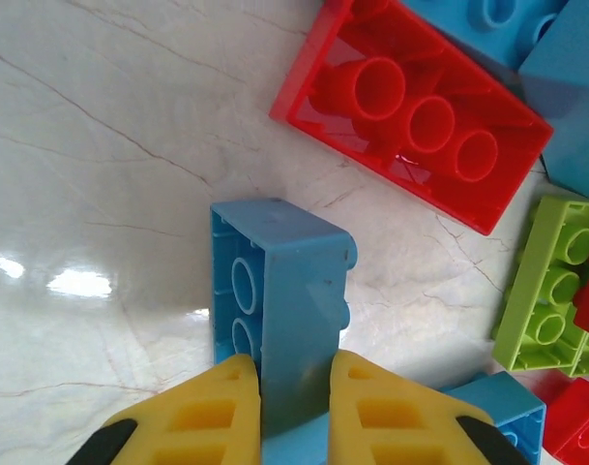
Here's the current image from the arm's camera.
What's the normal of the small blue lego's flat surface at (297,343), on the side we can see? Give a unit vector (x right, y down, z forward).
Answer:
(0.44, 0.30, -0.84)
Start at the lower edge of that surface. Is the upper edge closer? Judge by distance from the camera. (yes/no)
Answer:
Yes
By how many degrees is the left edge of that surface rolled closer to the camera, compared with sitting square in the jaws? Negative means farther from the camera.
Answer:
26
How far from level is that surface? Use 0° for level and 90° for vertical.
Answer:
10 degrees
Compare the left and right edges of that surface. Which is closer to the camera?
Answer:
Left
